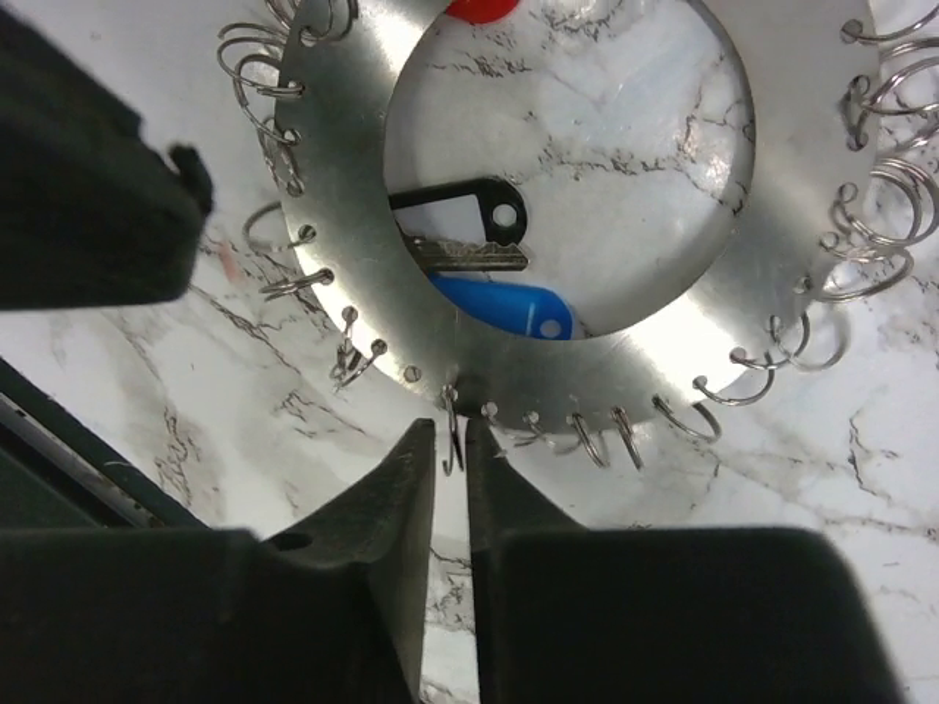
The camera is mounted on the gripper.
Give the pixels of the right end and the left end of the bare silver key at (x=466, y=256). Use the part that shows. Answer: (x=527, y=258) and (x=404, y=255)
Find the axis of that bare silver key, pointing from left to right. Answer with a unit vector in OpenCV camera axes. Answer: x=0.99, y=0.04, z=-0.09
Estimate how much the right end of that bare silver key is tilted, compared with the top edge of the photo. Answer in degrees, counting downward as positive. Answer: 2
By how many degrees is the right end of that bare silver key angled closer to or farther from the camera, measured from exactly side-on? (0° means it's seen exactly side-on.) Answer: closer by 6 degrees
